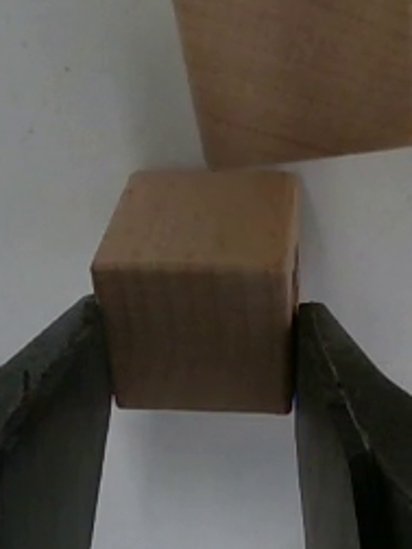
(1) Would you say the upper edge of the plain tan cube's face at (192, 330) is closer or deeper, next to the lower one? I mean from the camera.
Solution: closer
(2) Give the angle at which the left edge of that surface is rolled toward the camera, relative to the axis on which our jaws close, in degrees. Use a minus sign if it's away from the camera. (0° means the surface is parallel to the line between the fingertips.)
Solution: -4
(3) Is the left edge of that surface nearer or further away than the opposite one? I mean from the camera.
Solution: further away
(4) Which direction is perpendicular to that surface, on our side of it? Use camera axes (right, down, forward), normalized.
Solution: (-0.10, 0.58, -0.81)
